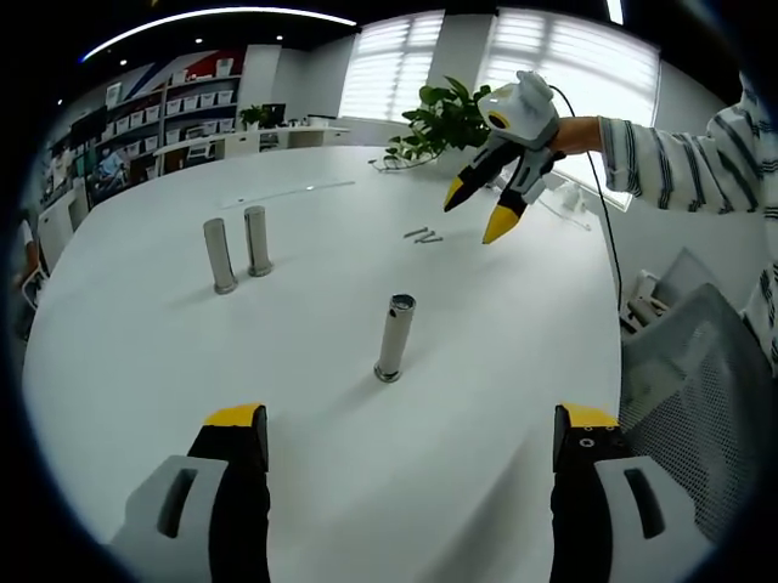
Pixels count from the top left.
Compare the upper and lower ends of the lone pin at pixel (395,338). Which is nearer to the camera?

upper

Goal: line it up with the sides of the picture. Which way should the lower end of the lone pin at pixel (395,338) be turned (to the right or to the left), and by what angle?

turn it right by 13 degrees

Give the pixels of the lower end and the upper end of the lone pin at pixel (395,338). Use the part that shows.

(384,382) and (405,293)

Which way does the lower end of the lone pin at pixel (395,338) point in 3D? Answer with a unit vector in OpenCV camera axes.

x=-0.14, y=0.78, z=0.61

